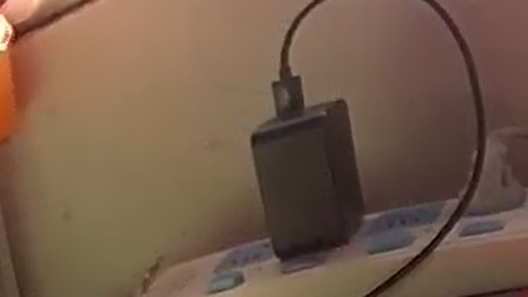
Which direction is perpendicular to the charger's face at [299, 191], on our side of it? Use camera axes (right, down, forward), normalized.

x=-0.25, y=0.24, z=-0.94

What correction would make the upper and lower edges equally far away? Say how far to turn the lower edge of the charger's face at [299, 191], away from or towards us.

Turn it towards us by 17°.

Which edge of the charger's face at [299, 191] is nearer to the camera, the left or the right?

Right.

